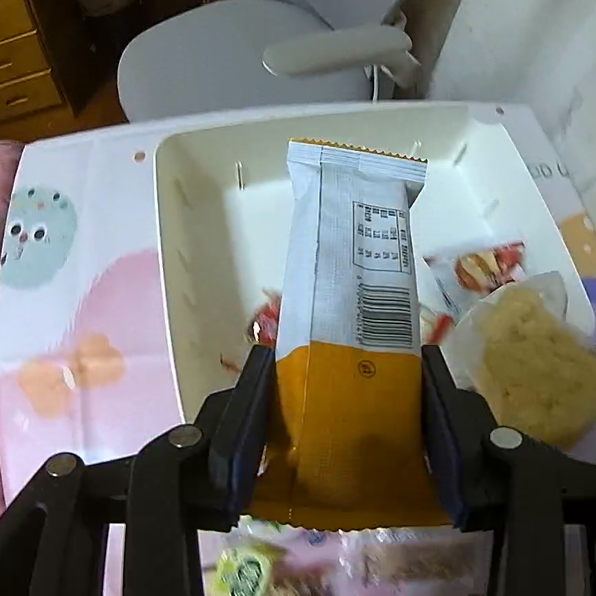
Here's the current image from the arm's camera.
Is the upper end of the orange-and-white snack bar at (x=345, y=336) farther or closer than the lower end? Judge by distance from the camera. farther
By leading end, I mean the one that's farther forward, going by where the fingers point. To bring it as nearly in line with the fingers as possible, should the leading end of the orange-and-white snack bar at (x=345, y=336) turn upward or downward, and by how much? turn it 40 deg downward
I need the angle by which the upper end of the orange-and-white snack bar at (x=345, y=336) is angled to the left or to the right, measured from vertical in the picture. 2 deg to the right
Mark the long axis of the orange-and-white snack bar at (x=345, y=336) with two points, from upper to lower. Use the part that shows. (x=351, y=138) and (x=337, y=531)
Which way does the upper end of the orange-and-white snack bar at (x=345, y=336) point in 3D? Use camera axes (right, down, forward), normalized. x=0.09, y=-0.88, z=0.47
